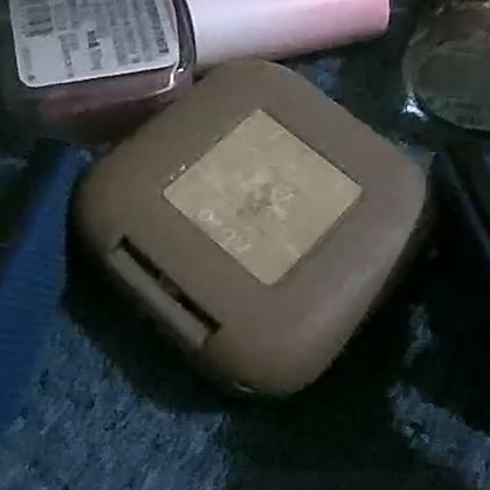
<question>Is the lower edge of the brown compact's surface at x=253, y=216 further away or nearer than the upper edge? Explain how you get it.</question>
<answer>Normal (right, down, forward): (0.08, -0.36, -0.93)
Result: nearer</answer>
